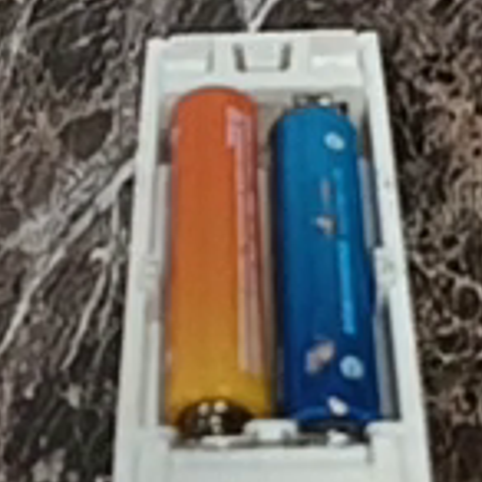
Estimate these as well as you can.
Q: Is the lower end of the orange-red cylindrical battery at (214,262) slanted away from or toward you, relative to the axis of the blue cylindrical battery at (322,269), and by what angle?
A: 0°
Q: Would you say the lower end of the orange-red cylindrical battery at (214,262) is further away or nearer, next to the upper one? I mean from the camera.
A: nearer
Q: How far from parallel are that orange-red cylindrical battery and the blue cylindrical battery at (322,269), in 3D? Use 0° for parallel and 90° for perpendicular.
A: 1°
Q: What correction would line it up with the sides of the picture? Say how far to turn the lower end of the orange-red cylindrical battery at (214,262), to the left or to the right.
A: turn it left by 2°
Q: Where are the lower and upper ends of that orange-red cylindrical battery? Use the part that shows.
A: (219,434) and (210,90)
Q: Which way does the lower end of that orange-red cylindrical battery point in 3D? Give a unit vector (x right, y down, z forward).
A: (0.04, 0.76, -0.65)
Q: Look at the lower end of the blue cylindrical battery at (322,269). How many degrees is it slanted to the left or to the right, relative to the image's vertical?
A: right by 4°
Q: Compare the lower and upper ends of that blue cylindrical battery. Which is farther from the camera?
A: upper
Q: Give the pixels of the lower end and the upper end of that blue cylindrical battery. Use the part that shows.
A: (335,431) and (309,106)
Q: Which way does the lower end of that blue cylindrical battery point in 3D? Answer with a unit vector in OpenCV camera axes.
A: (0.01, 0.76, -0.65)
